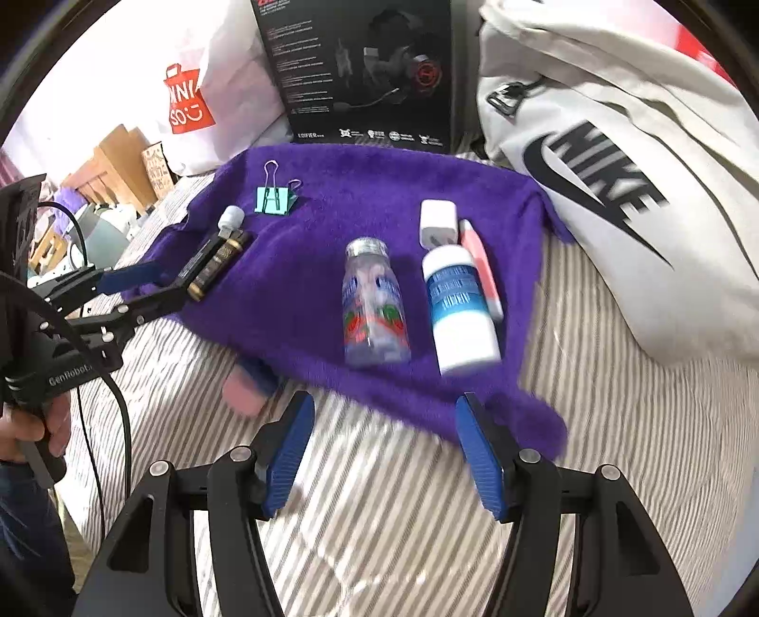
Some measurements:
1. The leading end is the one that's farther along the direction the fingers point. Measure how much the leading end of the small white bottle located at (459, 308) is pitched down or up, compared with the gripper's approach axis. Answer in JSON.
{"direction": "up", "degrees": 49}
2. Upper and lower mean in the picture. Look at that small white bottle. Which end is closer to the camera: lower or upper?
Lower
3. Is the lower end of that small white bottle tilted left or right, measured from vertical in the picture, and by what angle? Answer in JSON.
{"direction": "right", "degrees": 11}
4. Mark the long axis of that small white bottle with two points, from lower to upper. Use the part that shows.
(470, 372) and (445, 245)
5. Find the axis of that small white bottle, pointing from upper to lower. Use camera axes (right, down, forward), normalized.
x=0.05, y=0.88, z=-0.48
